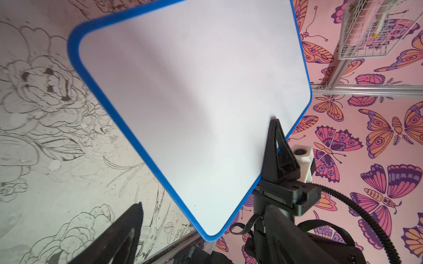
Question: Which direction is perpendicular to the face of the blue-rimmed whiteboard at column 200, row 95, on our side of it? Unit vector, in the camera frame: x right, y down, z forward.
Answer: x=0.61, y=0.07, z=-0.79

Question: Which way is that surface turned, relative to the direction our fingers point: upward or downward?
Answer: up

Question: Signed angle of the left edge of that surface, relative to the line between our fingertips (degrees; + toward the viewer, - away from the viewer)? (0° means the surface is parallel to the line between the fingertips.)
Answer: 35

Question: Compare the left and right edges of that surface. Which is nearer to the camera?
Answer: left

